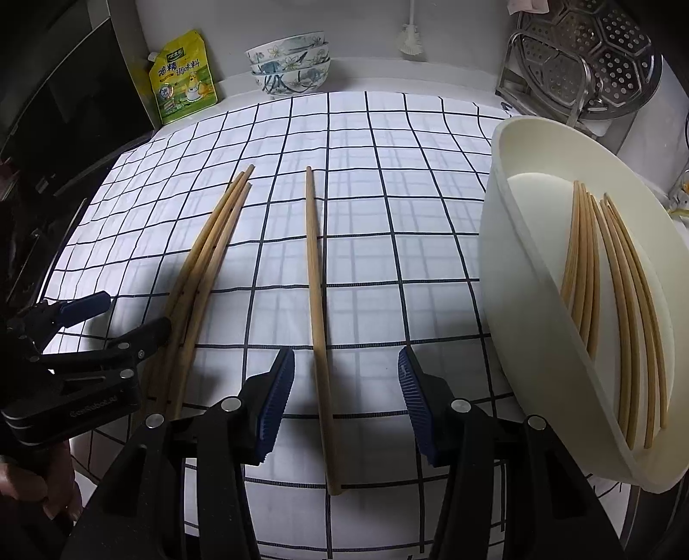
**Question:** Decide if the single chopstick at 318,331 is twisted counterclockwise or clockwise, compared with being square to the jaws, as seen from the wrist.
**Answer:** Counterclockwise

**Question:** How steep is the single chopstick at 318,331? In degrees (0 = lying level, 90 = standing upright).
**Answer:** 0 deg

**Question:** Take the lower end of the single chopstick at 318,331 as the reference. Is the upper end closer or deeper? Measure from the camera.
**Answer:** Deeper

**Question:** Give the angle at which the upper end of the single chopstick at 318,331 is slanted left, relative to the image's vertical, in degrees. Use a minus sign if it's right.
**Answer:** 4

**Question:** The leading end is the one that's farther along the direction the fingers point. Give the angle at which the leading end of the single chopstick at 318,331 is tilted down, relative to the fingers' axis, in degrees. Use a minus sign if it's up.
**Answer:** -48

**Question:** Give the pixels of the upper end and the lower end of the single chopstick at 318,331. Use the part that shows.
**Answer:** 309,166 and 335,494

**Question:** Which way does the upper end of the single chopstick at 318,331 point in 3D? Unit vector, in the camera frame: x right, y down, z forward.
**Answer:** (-0.11, -0.86, 0.50)

